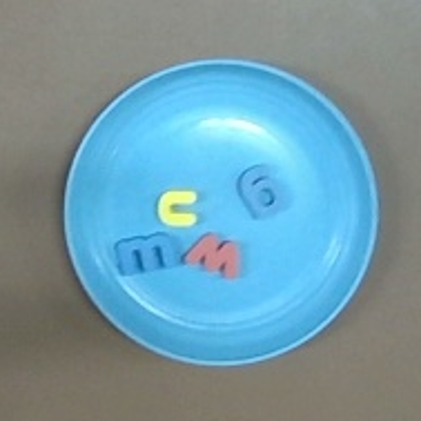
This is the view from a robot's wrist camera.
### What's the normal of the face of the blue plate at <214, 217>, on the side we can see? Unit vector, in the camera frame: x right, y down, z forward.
[0.00, 0.16, -0.99]

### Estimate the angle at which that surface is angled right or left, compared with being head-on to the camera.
0°

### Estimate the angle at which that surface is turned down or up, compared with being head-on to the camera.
9° down

